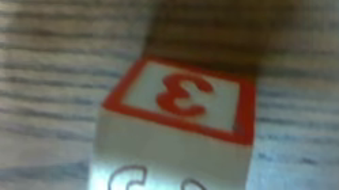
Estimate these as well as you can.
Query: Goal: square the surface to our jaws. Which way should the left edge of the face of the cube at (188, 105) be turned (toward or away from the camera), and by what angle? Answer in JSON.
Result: {"turn": "away", "degrees": 11}
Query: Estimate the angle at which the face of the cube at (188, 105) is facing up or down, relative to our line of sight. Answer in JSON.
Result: {"direction": "up", "degrees": 62}
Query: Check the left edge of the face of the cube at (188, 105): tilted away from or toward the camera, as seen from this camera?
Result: Toward.
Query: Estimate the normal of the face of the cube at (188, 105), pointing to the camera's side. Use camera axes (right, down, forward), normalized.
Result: [0.19, -0.87, -0.45]
